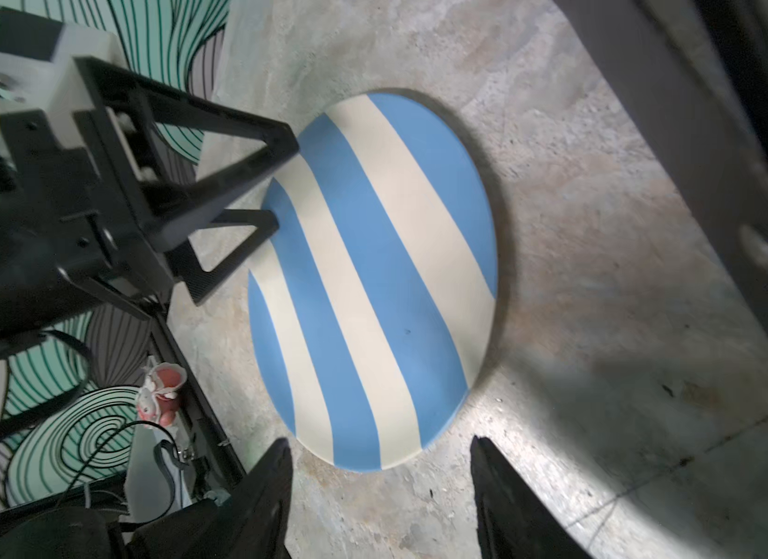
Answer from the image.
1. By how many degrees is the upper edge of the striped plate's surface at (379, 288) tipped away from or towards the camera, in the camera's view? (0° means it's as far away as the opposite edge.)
Away by 2 degrees.
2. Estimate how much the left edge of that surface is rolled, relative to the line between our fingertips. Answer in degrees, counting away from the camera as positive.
40
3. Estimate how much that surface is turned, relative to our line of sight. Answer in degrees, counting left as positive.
39
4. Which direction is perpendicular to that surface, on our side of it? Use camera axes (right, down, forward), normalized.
(-0.62, -0.05, -0.79)
